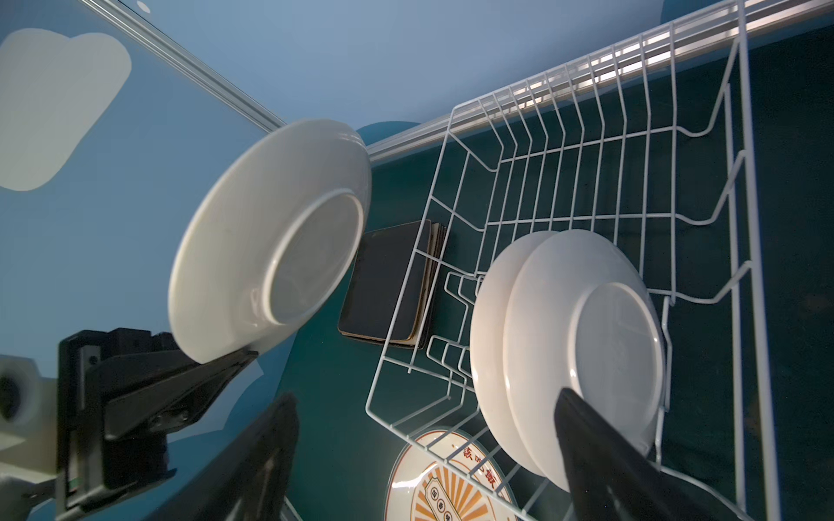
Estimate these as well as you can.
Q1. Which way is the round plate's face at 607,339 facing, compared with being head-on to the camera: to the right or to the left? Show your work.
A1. Normal (right, down, forward): [0.42, -0.14, -0.90]
Result: right

